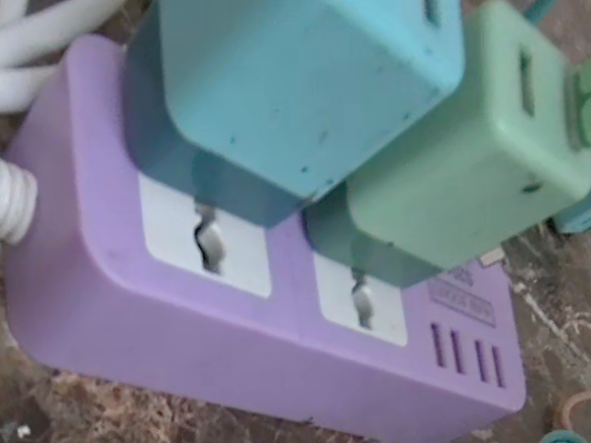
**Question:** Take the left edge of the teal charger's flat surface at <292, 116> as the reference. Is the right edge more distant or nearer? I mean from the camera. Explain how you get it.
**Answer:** Normal (right, down, forward): x=0.11, y=0.85, z=-0.52
Result: more distant

